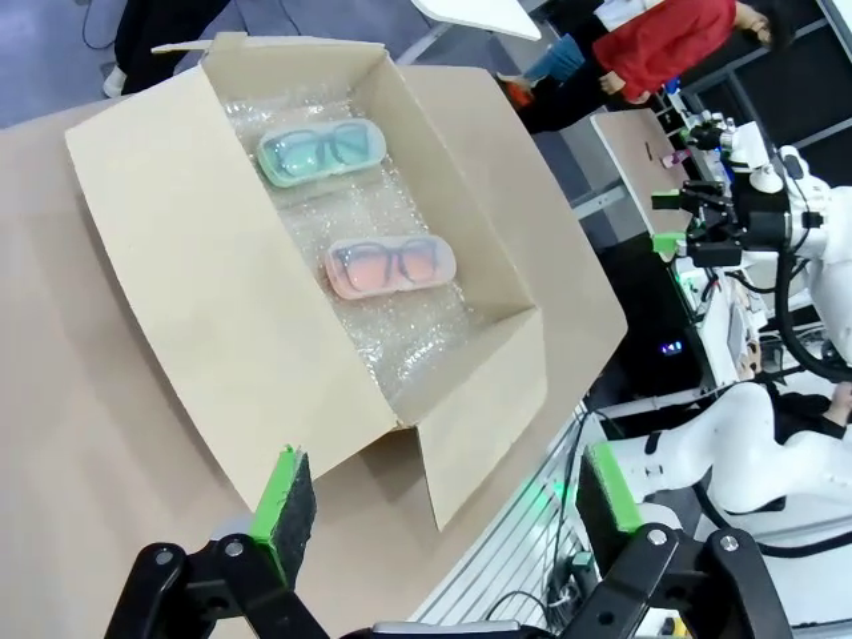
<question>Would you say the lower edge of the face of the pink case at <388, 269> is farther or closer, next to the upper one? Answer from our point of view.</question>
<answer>Closer</answer>
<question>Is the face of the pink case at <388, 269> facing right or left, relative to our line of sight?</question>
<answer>Right</answer>
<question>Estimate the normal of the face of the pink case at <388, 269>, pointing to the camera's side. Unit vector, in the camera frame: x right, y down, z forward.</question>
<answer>x=0.64, y=-0.14, z=-0.75</answer>
